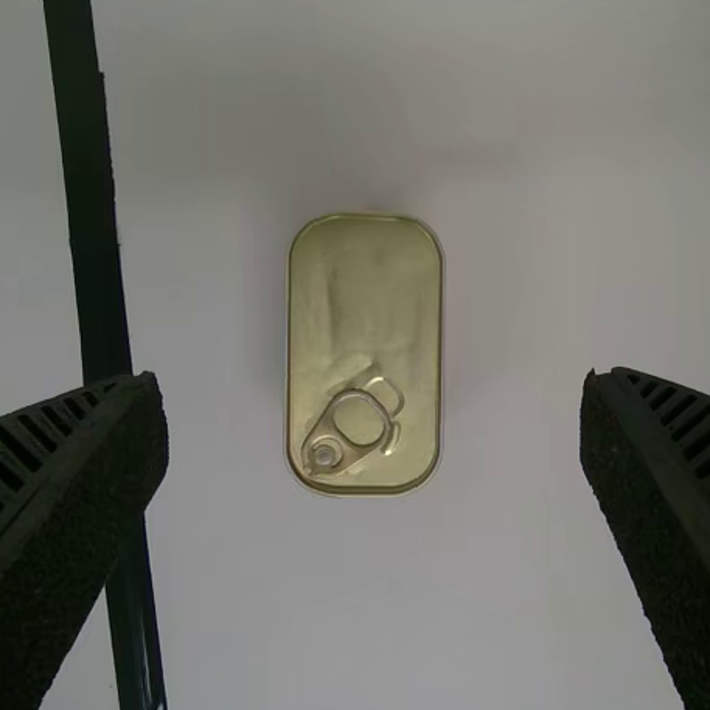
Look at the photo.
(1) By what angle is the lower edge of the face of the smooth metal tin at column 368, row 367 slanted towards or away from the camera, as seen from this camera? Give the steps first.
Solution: Normal (right, down, forward): [0.02, 0.03, -1.00]
Result: Away by 3 deg
